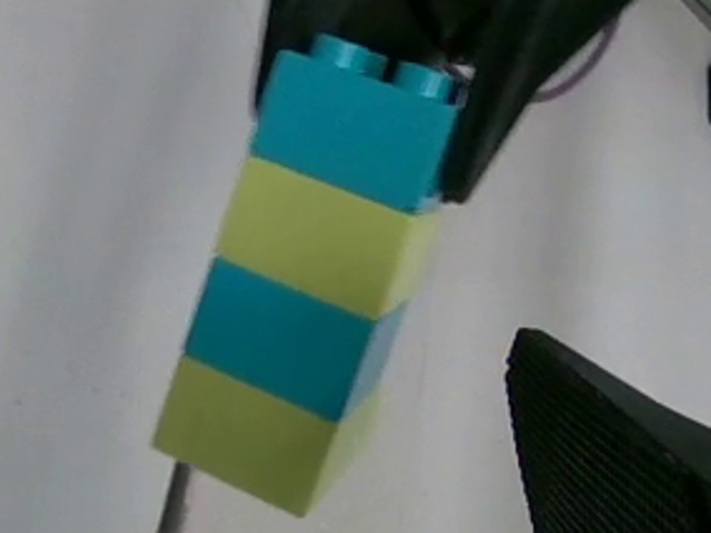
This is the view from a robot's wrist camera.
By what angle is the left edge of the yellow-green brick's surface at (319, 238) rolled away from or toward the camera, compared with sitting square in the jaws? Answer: Away by 14°.
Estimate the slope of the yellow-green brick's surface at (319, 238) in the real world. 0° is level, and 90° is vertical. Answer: 58°.
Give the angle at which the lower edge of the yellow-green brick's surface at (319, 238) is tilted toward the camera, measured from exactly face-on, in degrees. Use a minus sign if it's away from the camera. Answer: -5
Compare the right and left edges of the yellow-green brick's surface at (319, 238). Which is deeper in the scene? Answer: Left.
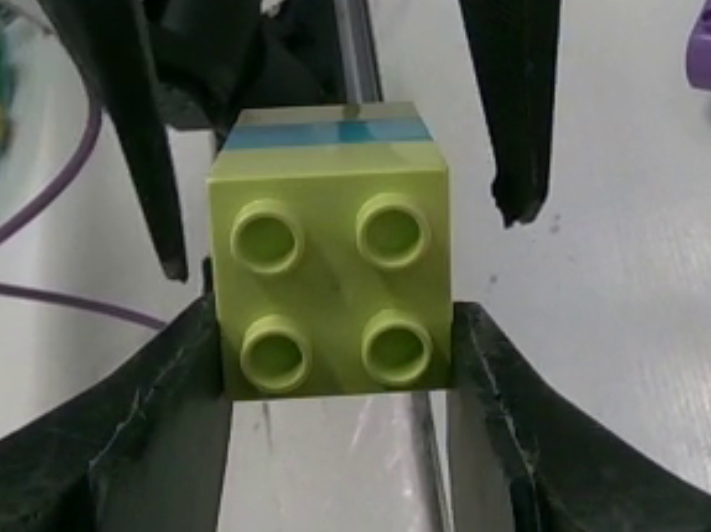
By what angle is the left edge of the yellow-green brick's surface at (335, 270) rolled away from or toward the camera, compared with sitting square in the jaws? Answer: Toward by 5°.
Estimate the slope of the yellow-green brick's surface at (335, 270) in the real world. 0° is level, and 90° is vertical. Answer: 56°.
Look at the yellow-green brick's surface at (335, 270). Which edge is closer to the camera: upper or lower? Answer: Upper.
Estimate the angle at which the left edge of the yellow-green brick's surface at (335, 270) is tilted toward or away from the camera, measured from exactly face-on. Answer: Toward by 3°.
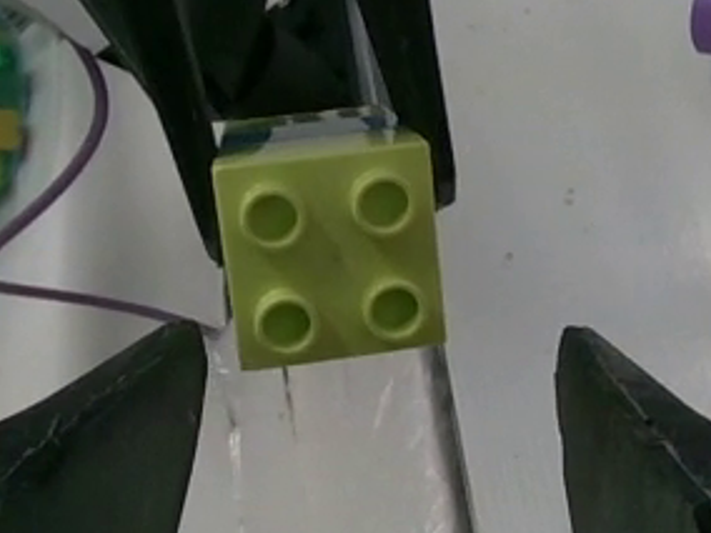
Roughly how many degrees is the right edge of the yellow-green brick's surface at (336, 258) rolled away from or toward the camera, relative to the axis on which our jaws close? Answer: Away by 13°.
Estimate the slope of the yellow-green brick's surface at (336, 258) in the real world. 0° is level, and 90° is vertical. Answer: 61°.
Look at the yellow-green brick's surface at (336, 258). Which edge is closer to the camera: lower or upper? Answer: Upper.
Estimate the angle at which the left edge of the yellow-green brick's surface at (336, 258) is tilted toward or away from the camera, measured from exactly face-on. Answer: Toward by 8°.
